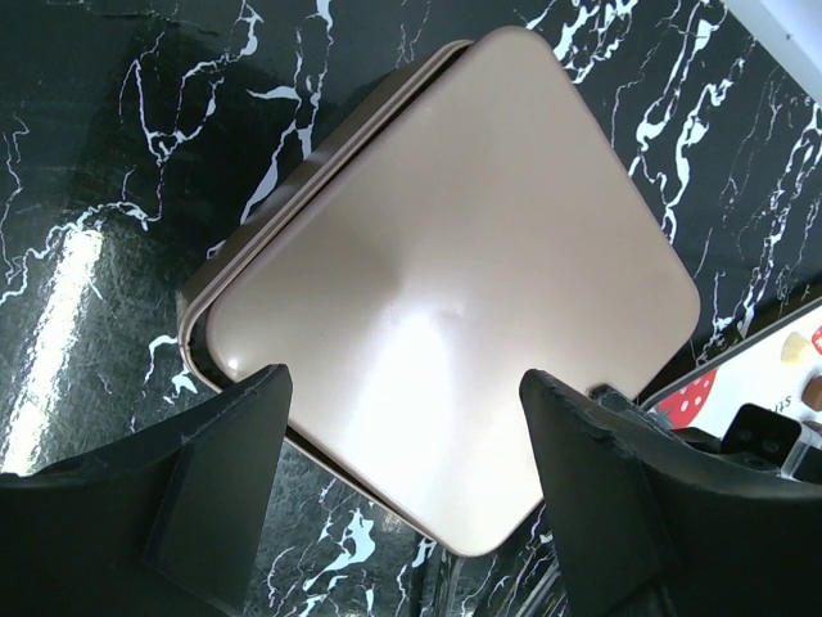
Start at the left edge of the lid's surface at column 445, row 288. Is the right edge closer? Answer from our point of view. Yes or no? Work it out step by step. Normal (right, down, forward): x=0.38, y=0.21, z=-0.90
Result: no
